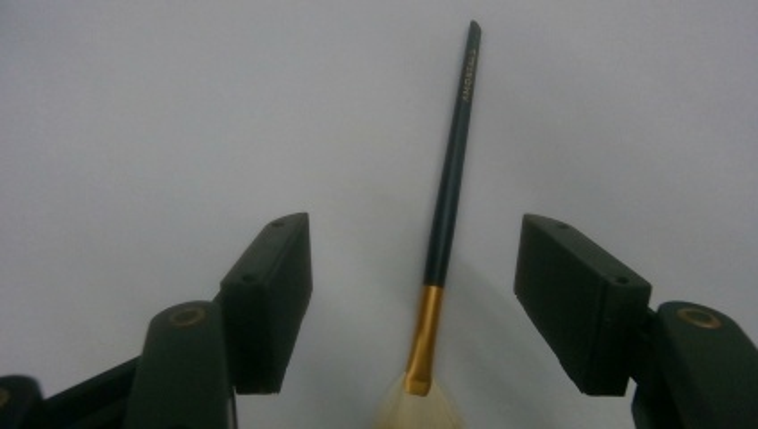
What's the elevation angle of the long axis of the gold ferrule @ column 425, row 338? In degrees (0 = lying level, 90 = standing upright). 0°.
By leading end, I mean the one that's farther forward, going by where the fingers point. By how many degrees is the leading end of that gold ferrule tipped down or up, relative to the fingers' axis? 60° up.
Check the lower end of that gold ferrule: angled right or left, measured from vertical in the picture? Left.
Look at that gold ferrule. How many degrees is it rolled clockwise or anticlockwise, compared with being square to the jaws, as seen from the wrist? 13° clockwise.
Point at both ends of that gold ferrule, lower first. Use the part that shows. column 414, row 394 and column 434, row 285
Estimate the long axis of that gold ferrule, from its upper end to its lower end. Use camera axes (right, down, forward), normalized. [-0.20, 0.96, -0.20]
